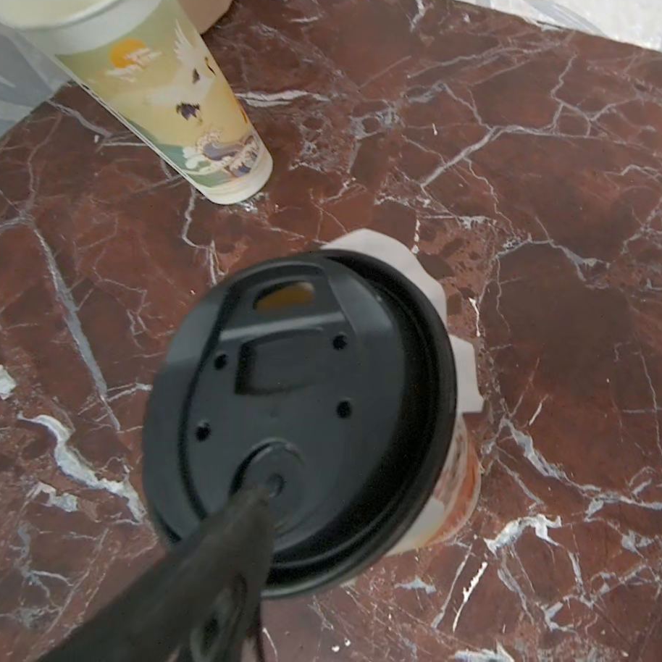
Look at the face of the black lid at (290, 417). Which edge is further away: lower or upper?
The upper edge.
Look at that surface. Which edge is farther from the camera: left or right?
The left edge.
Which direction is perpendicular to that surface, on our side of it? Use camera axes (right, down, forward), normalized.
(-0.43, -0.29, -0.85)
